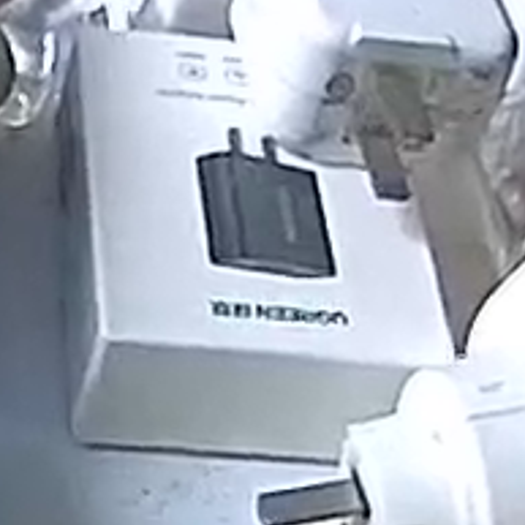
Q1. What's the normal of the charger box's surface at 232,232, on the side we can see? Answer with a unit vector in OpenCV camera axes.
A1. x=0.21, y=-0.69, z=-0.70

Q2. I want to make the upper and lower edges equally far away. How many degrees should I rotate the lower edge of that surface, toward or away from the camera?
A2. turn it 45 degrees away from the camera

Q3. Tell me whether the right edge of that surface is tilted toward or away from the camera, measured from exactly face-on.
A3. away

